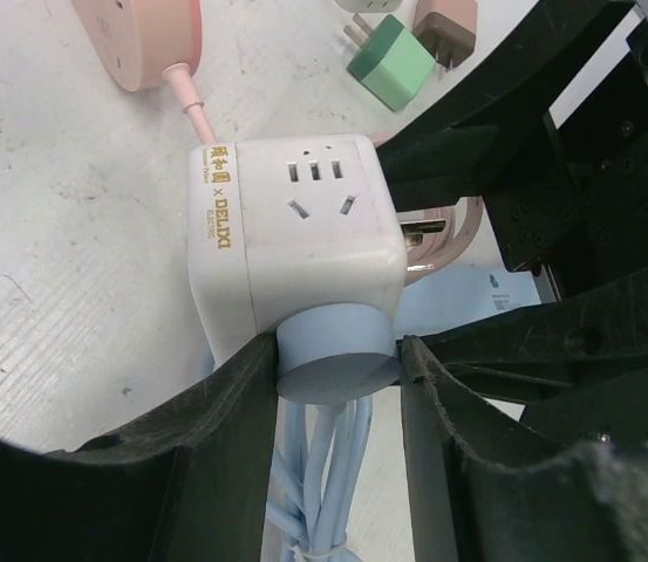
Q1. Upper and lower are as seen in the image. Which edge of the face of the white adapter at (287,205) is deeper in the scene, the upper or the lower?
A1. The upper edge

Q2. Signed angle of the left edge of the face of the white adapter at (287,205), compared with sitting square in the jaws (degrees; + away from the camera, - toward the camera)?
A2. -5

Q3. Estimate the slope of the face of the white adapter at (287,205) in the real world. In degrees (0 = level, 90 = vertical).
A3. 31°

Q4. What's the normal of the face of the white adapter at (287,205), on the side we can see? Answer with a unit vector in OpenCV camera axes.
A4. [0.03, -0.52, -0.85]

